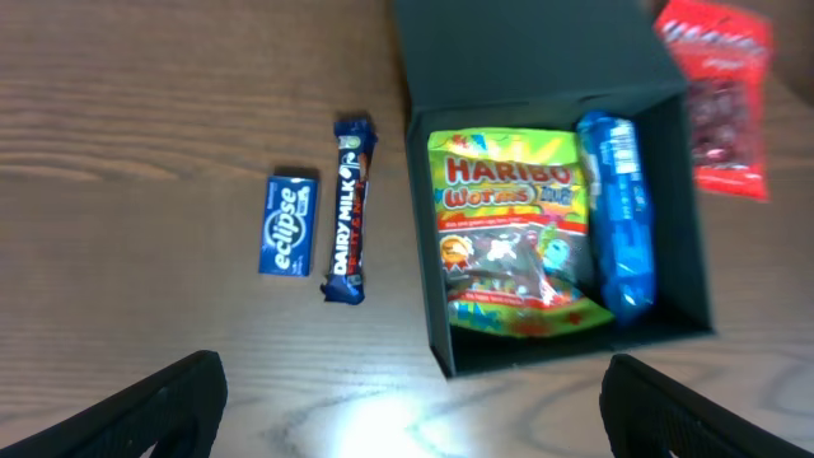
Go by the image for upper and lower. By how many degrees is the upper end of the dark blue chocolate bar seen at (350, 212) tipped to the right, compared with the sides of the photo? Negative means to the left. 5
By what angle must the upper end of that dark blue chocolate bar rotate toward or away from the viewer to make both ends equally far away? turn it 3 degrees toward the viewer
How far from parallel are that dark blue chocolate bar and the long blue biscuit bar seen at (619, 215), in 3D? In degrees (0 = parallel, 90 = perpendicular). 14 degrees
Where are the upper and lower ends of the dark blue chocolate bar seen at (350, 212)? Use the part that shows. (358, 119) and (342, 304)
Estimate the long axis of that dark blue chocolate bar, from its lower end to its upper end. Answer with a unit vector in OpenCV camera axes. [0.08, -1.00, 0.02]
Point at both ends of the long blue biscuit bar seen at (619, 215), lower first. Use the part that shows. (635, 323) and (603, 109)
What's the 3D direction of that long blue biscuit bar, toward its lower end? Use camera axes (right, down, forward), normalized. [0.16, 0.99, 0.01]
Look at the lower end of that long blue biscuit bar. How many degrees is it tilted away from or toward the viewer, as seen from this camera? 3 degrees away from the viewer
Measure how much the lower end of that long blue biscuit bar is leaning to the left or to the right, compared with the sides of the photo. 9 degrees to the right
